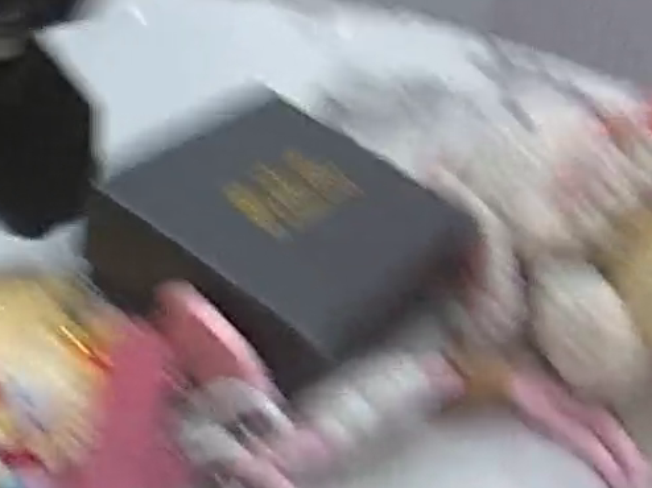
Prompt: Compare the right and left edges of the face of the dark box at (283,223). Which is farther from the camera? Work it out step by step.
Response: Normal (right, down, forward): (0.22, -0.74, -0.64)
Result: Right

